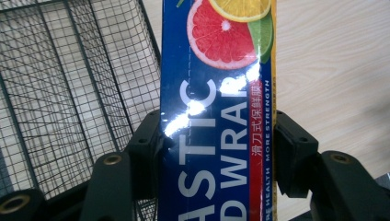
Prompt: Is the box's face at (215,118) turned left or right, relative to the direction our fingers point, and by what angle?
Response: 2 deg left.

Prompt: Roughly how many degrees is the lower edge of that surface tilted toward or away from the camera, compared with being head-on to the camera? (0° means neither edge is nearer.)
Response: 2 deg toward the camera.

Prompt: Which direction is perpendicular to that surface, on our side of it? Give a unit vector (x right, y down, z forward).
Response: [-0.03, -0.07, -1.00]

